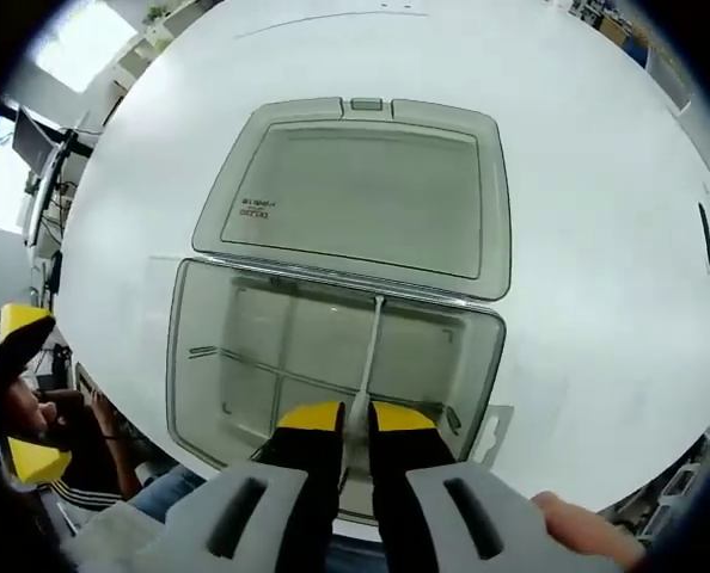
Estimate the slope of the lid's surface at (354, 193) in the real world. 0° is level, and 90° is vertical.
5 degrees.
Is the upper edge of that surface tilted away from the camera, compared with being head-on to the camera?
Yep.
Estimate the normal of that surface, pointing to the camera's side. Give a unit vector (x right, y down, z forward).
[-0.08, -0.17, -0.98]
